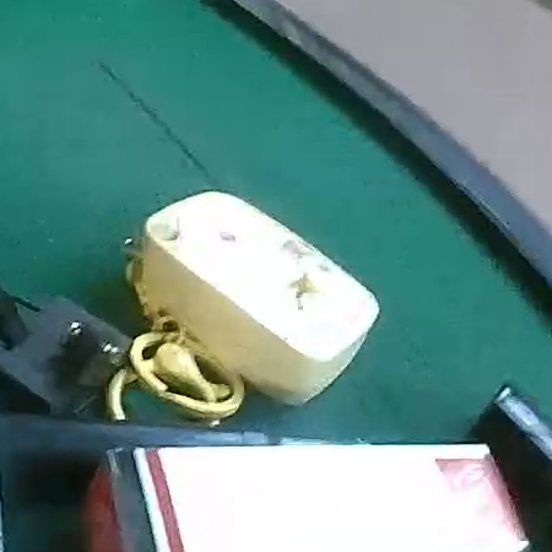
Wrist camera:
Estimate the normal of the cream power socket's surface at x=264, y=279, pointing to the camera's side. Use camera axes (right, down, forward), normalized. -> [0.36, -0.75, -0.55]
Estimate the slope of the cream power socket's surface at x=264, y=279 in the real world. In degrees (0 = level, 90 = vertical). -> 2°.
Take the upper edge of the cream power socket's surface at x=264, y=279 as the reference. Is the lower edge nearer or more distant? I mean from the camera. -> Nearer.
